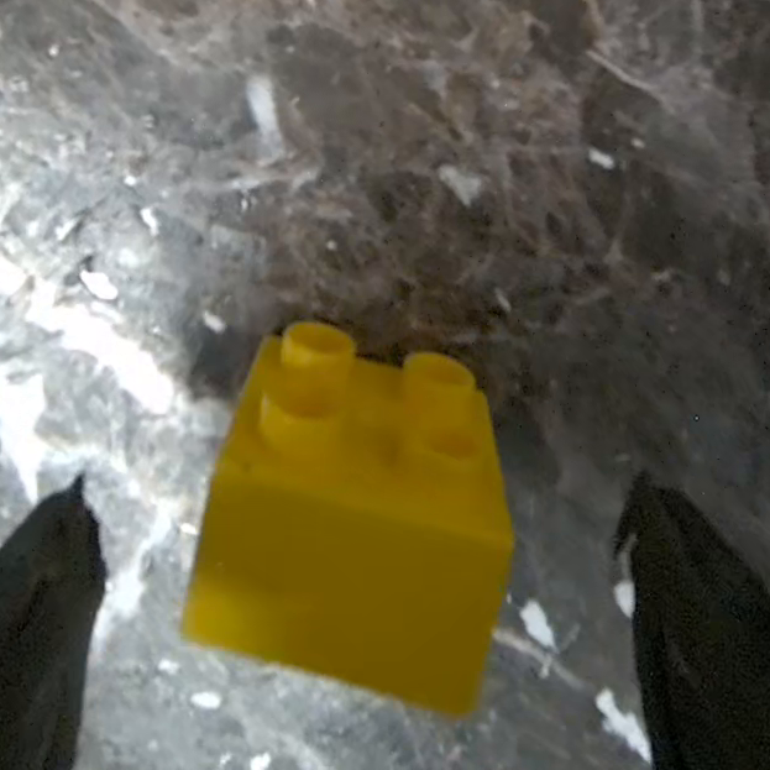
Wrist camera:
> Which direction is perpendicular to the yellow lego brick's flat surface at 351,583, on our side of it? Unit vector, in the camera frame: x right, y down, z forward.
(-0.02, 0.42, -0.90)
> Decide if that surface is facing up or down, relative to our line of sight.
down
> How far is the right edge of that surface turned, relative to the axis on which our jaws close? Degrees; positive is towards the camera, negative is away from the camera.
3
